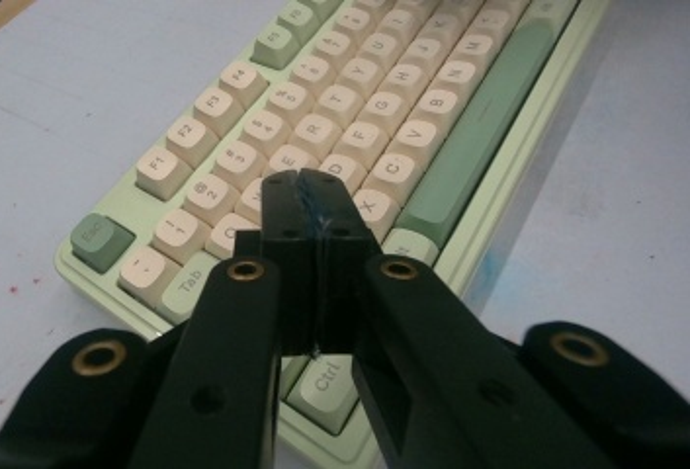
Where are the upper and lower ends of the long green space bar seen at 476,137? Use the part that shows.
549,13 and 417,238
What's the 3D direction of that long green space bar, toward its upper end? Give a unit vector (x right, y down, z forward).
(0.50, -0.76, 0.41)
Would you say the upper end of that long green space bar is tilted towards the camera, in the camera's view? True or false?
False.
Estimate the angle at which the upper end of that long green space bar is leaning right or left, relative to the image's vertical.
Right by 30°.
